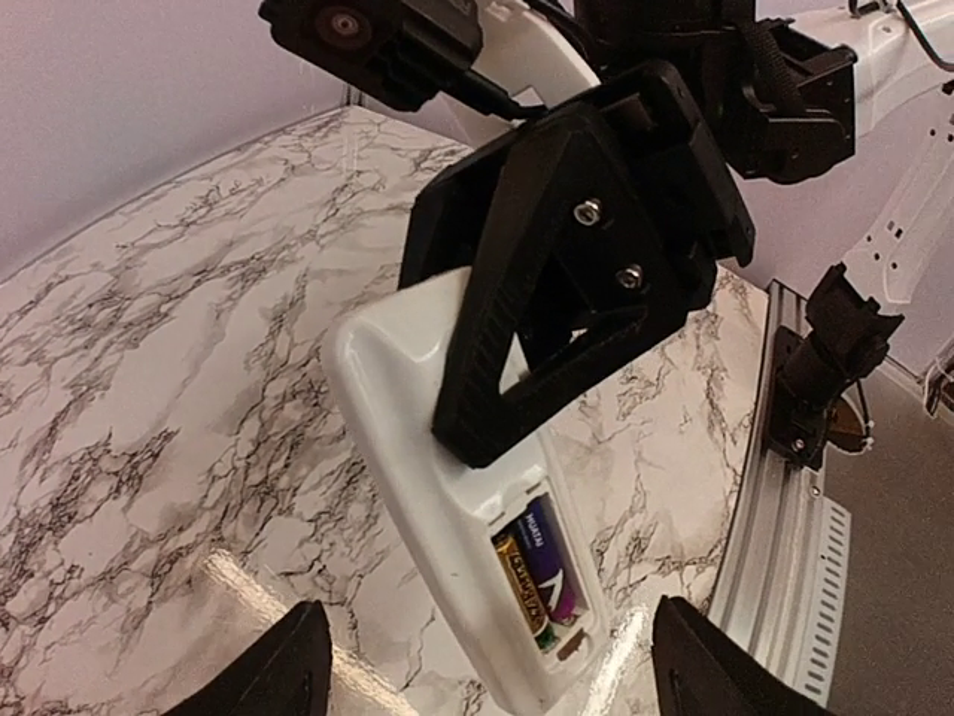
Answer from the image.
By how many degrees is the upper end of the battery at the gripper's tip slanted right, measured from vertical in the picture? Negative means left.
-23
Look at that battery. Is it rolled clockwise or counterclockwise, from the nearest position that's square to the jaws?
Counterclockwise.
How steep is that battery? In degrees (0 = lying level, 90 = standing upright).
44 degrees.
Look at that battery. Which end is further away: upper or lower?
The lower end.
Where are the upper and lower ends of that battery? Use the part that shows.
(500,531) and (550,648)
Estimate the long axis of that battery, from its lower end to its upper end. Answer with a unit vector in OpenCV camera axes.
[-0.34, -0.92, -0.20]
